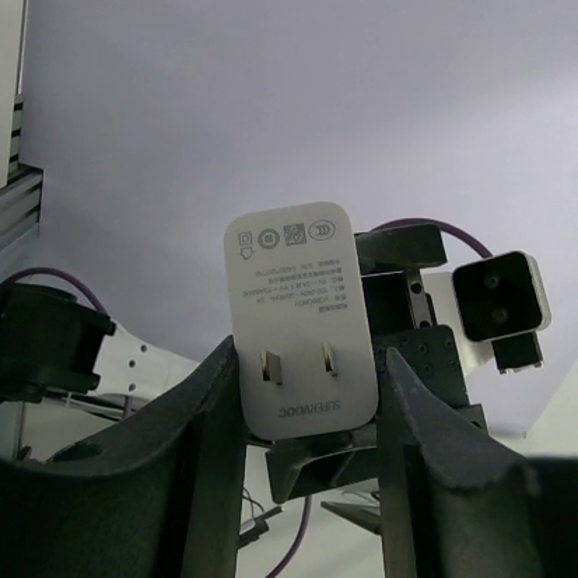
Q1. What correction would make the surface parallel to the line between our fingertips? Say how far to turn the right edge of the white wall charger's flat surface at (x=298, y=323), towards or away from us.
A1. 0°

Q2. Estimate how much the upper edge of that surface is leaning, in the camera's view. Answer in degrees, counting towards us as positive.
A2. -6

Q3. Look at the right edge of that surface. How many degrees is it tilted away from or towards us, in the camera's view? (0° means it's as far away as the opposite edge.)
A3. 5° towards us

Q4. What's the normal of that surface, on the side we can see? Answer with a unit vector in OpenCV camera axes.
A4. (-0.10, -0.17, -0.98)

